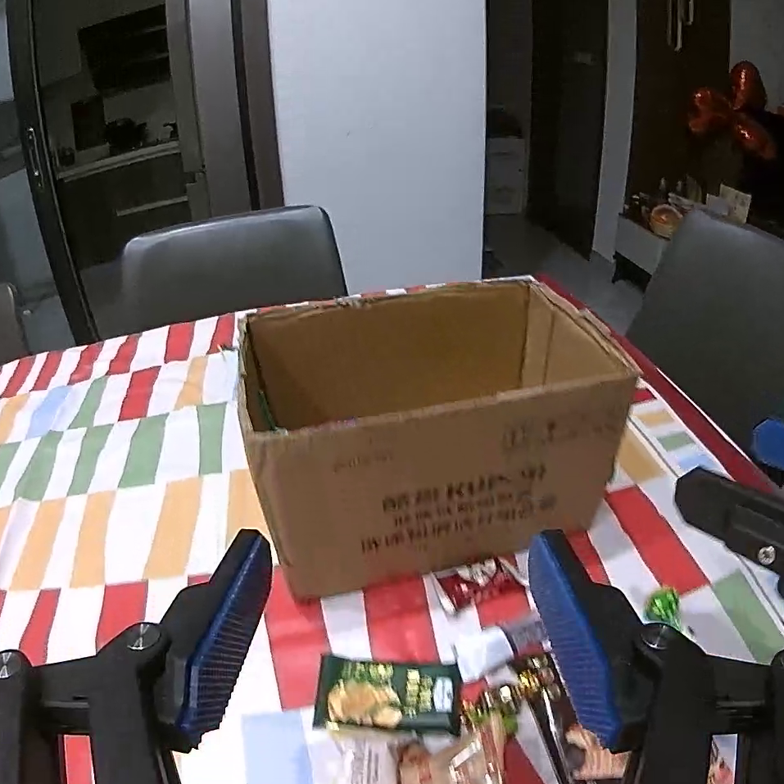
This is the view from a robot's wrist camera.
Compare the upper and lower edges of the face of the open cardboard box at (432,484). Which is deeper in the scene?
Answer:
the lower edge
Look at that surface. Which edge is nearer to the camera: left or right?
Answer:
the left edge
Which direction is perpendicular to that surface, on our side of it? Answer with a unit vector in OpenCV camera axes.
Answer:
x=0.23, y=0.57, z=-0.79
